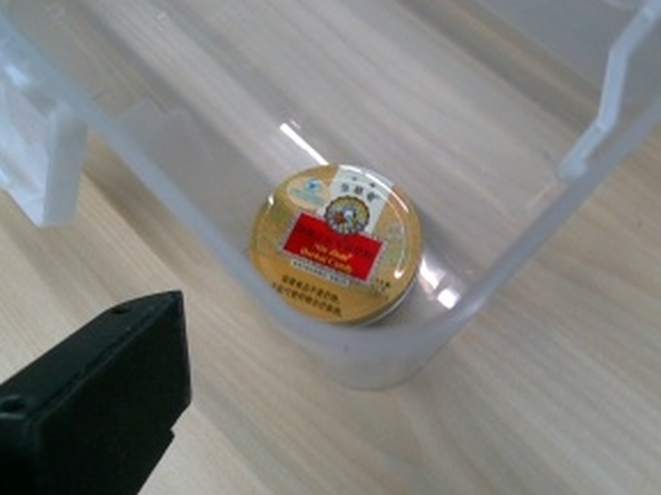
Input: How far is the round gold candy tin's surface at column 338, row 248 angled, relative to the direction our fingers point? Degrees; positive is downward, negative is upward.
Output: -36
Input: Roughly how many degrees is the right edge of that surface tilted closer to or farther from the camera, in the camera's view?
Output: Closer by 3°.
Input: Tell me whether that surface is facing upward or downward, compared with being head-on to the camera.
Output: Up.
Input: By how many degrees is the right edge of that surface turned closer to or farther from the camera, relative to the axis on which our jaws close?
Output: Farther by 1°.
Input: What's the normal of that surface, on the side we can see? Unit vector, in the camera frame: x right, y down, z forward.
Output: (-0.07, -0.36, -0.93)
